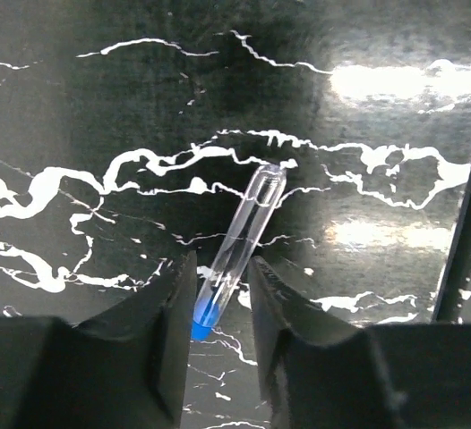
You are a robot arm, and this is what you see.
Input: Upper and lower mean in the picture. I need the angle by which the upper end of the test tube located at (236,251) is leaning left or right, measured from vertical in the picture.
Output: Right by 25 deg
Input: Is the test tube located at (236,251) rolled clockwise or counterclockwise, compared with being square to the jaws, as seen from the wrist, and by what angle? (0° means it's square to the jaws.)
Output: Clockwise by 24 deg
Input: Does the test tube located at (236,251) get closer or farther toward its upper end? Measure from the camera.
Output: Closer
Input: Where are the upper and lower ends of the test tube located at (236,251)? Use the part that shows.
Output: (276,164) and (195,340)
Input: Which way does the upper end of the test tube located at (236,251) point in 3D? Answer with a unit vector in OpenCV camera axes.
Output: x=0.38, y=-0.87, z=-0.30
